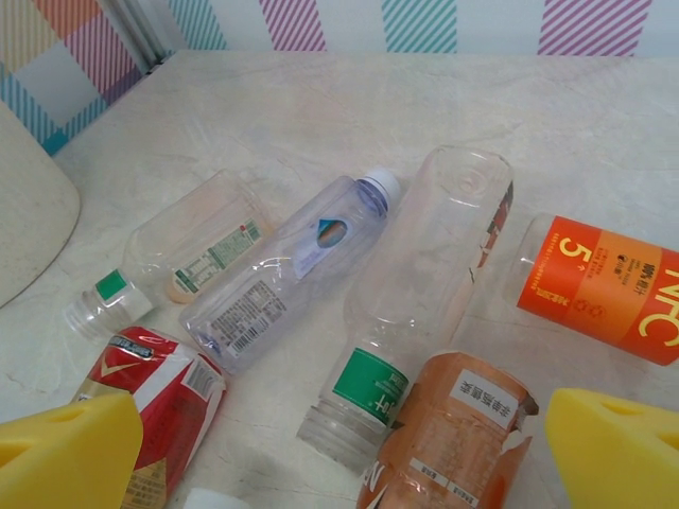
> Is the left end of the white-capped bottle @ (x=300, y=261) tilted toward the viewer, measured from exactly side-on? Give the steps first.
Ends: left (x=206, y=352); right (x=390, y=173)
Axis, right to left (right, down, forward): [-0.63, 0.64, -0.44]
Result: Yes.
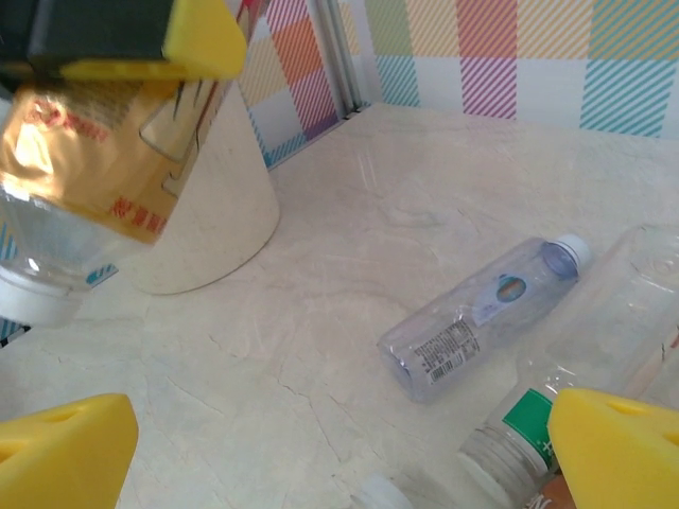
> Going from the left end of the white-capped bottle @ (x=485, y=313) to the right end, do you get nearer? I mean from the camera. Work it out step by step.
Ends: right (x=582, y=240); left (x=396, y=379)
Axis, left to right (right, down, forward): [0.81, -0.47, 0.34]
Result: No.
